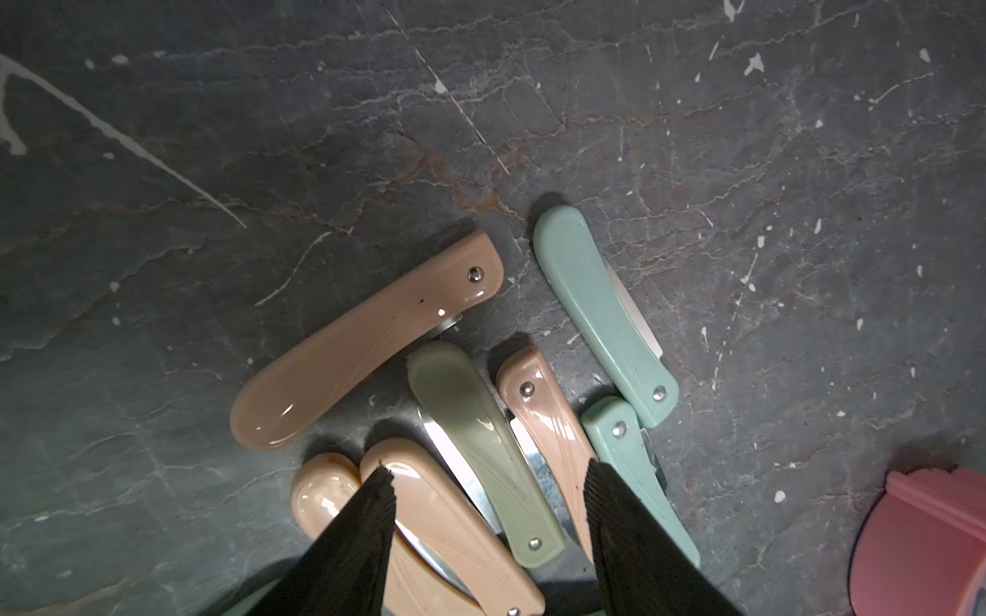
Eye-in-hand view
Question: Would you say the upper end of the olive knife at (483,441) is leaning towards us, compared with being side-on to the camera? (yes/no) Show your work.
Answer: Ends: upper (428,343); lower (551,560)
Axis, lower to upper (right, down, forward): (-0.45, -0.85, -0.29)
Result: Yes

